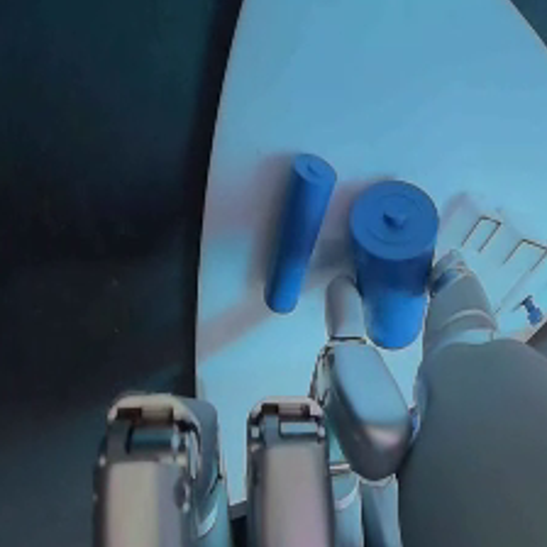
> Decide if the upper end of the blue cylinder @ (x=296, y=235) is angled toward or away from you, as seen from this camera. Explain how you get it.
Ends: upper (x=319, y=158); lower (x=278, y=312)
Axis, lower to upper (right, down, forward): x=0.19, y=-0.72, z=-0.67
Result: toward
